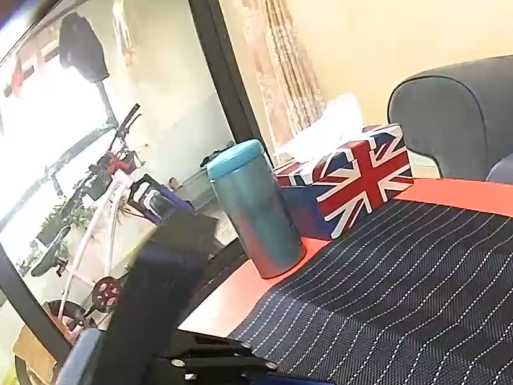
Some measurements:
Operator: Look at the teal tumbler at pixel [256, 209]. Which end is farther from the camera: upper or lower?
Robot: Lower
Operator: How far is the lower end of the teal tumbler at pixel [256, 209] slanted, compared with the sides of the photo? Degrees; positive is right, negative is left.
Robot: 25
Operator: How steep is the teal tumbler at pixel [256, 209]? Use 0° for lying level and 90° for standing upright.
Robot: 90 degrees
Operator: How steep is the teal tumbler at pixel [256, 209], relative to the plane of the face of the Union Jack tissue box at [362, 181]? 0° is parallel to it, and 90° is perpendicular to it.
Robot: 0 degrees
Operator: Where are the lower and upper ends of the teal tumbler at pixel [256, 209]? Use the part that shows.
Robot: [286, 271] and [230, 147]
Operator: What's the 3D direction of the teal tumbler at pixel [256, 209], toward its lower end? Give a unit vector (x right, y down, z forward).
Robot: [0.43, 0.87, 0.24]
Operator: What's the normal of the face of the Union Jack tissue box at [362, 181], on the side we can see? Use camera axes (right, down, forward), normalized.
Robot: [0.46, 0.02, -0.89]
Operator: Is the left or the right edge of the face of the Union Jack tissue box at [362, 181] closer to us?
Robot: Left
